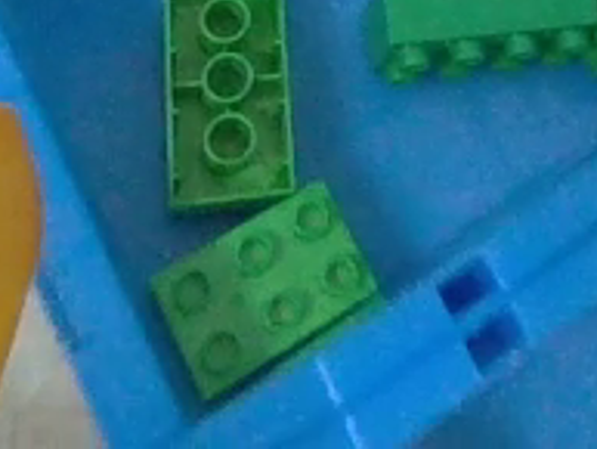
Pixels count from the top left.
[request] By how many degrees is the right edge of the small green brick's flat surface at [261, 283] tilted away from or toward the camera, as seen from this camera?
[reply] 5° away.
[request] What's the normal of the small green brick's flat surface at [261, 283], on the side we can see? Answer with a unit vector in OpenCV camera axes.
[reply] [0.11, -0.11, -0.99]
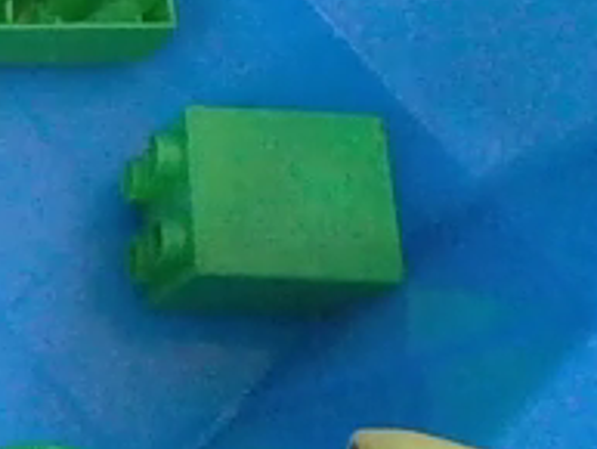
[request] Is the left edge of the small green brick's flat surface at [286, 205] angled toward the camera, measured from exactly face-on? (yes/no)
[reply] Yes.
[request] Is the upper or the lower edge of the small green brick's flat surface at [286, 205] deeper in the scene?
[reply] Upper.
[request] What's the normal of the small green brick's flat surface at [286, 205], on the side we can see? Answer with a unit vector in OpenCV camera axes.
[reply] [0.37, -0.24, -0.90]
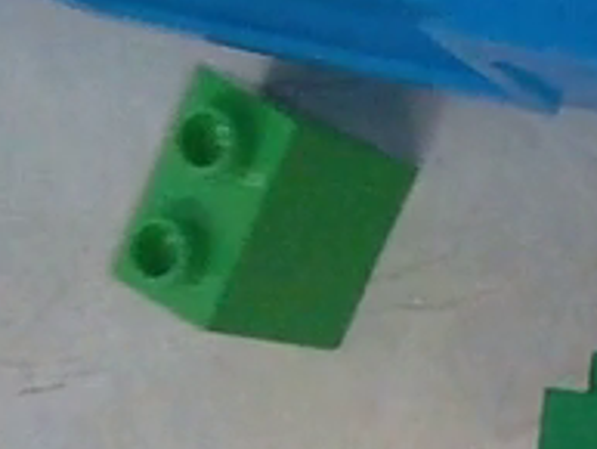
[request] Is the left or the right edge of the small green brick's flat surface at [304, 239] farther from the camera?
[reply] Right.
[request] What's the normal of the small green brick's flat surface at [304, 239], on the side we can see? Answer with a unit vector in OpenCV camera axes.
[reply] [0.66, 0.42, -0.62]
